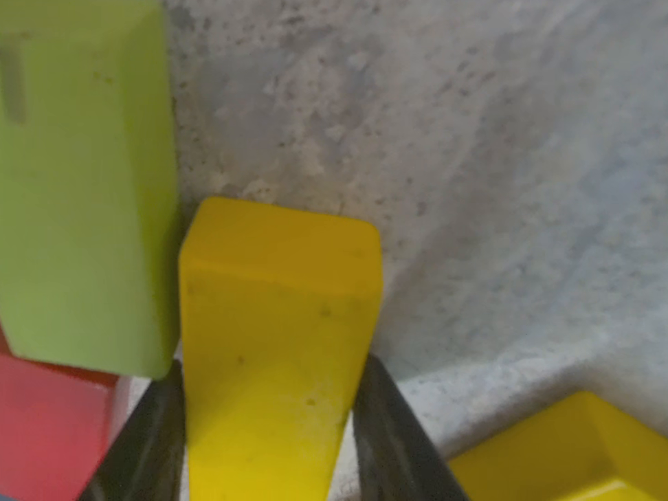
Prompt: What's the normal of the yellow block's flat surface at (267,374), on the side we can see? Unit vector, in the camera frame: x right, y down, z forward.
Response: (-0.01, 0.69, -0.73)

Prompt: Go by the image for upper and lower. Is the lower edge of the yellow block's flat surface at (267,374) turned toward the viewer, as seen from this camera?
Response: No

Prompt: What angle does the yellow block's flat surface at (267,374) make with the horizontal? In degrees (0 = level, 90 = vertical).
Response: 3°

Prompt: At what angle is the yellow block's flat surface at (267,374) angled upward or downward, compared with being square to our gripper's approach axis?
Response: Downward by 1°

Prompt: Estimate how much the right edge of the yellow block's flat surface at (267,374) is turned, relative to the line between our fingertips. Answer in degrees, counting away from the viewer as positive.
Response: -6

